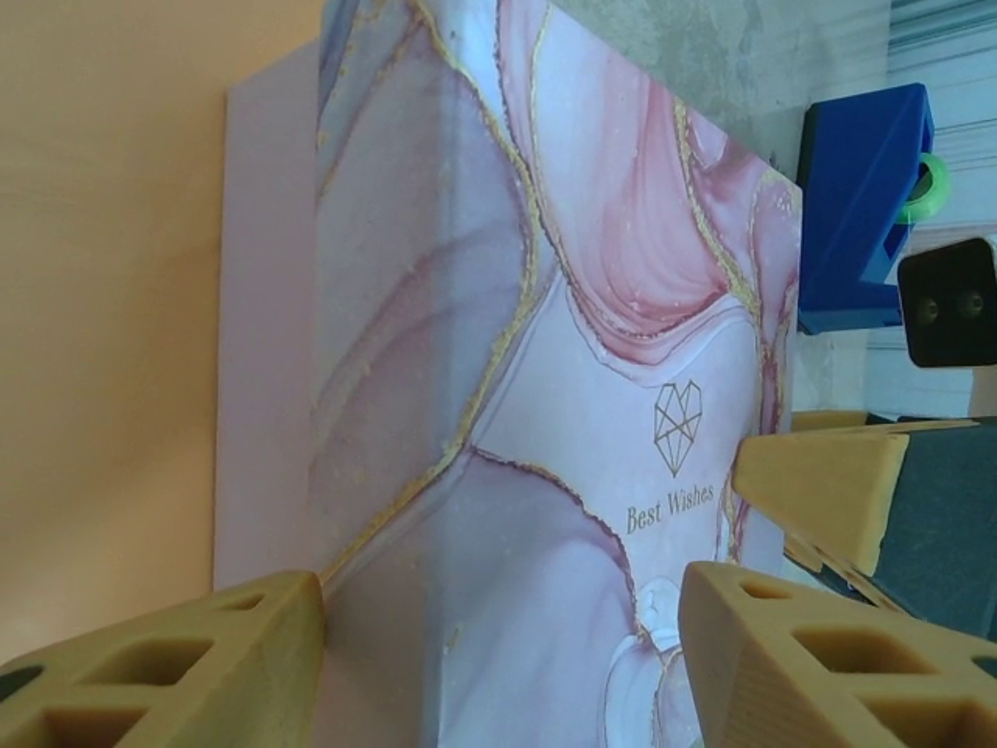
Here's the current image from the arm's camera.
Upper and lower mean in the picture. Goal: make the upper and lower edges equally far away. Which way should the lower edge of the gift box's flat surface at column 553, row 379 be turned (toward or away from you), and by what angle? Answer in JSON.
{"turn": "toward", "degrees": 7}

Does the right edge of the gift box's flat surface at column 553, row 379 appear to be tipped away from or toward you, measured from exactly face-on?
away

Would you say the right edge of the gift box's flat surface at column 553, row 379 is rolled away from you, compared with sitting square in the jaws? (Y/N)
Y

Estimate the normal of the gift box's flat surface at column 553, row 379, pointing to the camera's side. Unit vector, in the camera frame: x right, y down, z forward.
[0.75, 0.07, -0.65]

